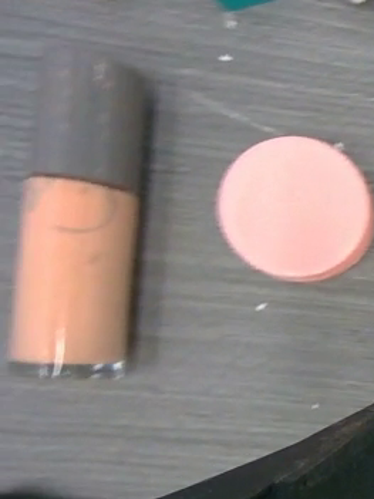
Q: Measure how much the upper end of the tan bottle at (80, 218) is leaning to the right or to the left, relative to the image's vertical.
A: 6° to the right
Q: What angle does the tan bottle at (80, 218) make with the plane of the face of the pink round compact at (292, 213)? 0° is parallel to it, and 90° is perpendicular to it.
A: 2°
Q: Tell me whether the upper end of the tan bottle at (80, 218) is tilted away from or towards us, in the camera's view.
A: Away from us
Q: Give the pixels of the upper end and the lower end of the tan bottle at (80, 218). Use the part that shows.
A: (97, 54) and (64, 376)
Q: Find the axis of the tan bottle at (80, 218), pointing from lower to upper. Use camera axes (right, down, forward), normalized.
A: (0.12, -0.99, 0.12)
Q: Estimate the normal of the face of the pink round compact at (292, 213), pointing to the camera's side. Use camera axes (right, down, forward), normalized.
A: (-0.42, -0.13, -0.90)
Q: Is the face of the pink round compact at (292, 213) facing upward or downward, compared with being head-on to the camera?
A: Upward
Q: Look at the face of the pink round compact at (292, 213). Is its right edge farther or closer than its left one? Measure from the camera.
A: Closer
